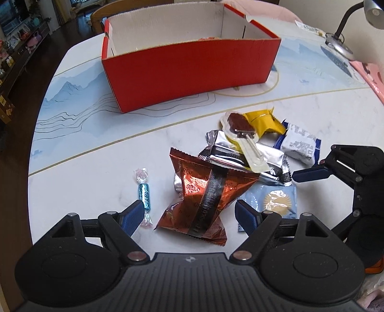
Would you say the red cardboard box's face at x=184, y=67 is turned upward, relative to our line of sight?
no
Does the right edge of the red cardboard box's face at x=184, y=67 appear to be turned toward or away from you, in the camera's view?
away
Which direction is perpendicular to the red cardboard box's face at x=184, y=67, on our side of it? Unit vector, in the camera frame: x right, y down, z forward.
[0.32, 0.87, -0.36]
